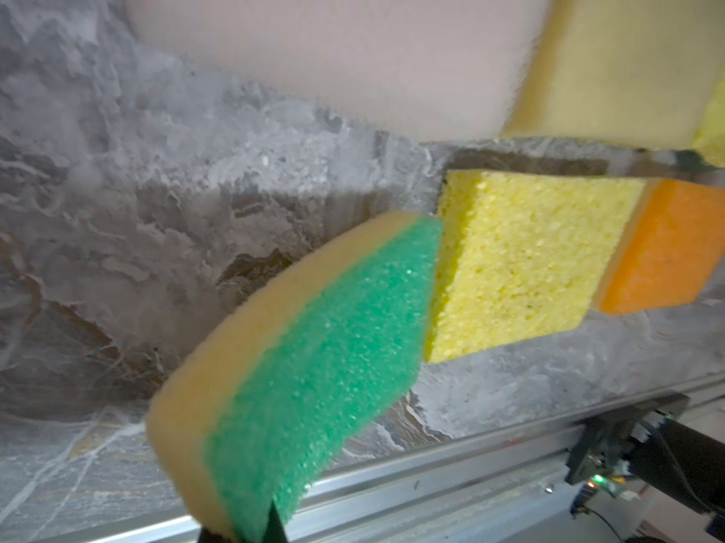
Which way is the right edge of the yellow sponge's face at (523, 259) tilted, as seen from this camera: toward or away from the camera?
away from the camera
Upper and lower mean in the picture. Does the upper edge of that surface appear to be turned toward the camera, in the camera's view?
yes
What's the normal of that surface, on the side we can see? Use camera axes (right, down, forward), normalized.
[0.63, 0.31, -0.71]
